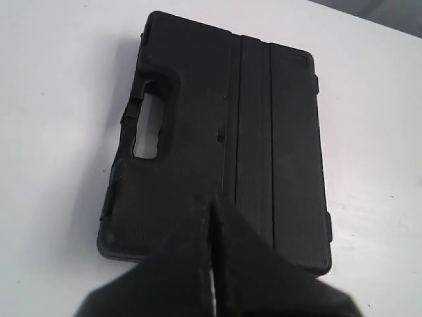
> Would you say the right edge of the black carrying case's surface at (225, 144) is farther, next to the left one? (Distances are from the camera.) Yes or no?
yes
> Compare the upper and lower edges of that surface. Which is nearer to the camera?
lower
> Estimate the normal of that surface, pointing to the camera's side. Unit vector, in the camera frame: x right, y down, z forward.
x=0.29, y=-0.37, z=-0.88
